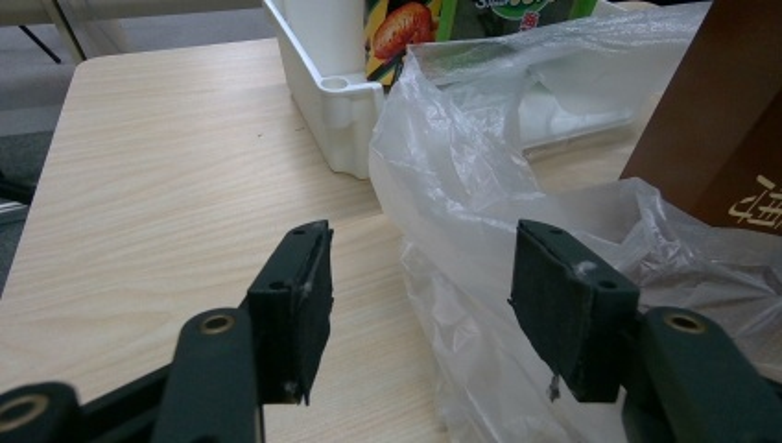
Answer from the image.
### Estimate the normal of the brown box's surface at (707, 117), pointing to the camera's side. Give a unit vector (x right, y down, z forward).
x=-1.00, y=-0.07, z=0.03

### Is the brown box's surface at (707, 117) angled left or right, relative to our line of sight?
Left.

